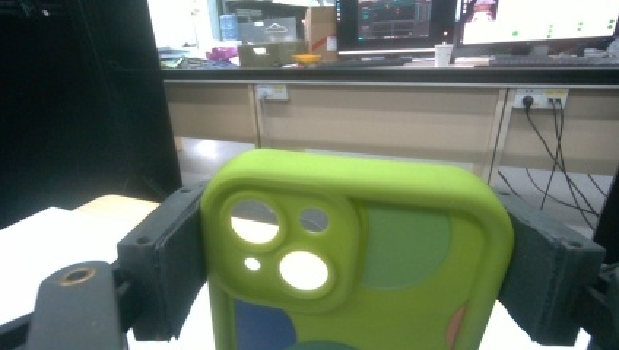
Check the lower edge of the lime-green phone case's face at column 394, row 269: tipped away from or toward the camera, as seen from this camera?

Away from the camera.

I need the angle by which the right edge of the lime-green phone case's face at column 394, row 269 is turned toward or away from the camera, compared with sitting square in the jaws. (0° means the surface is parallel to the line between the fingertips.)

Toward the camera by 7 deg.

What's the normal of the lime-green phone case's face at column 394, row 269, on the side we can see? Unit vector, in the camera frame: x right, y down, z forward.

[-0.12, 0.29, -0.95]

